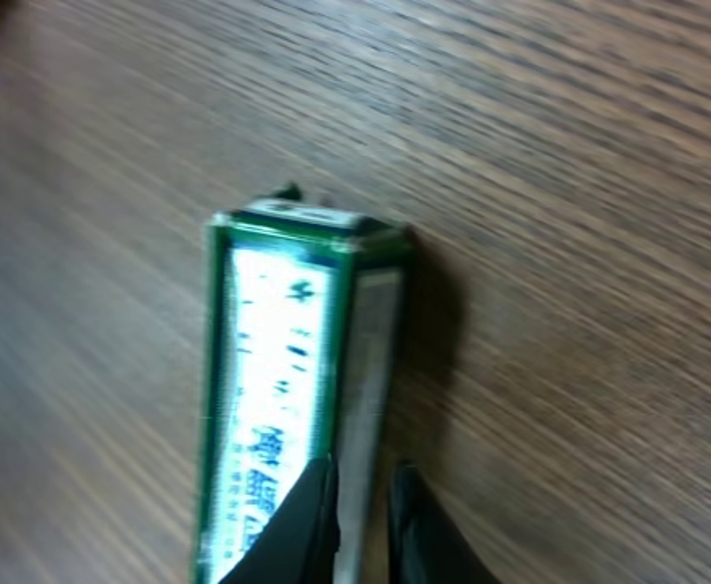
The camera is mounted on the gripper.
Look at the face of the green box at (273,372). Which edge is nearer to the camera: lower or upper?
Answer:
upper
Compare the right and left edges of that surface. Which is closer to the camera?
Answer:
right
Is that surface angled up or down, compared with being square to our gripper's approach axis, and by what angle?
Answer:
up by 13 degrees
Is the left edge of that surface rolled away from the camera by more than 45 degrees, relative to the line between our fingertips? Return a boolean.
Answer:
false
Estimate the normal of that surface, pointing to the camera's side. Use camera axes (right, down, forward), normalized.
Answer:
[-0.47, 0.18, -0.86]
